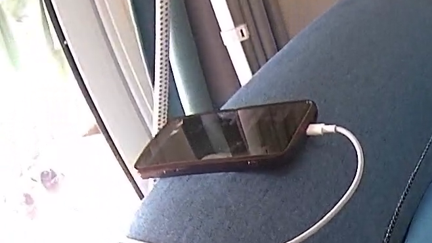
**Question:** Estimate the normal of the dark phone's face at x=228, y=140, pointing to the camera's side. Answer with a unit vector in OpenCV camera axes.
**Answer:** x=-0.38, y=-0.81, z=-0.44

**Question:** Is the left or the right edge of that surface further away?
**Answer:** left

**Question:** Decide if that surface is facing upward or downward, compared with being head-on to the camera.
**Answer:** up

